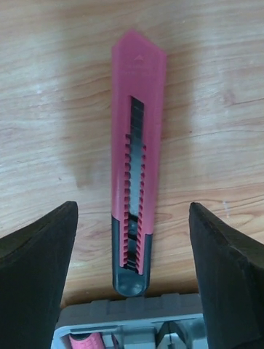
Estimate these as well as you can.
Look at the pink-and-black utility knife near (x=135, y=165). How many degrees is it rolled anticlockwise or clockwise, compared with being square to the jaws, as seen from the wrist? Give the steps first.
Ends: upper (x=140, y=31); lower (x=130, y=296)
Axis, lower to upper (right, down, forward): (0.02, -0.86, -0.51)
Fingers: (0.03, -0.77, 0.64)
Result: Clockwise by 3°

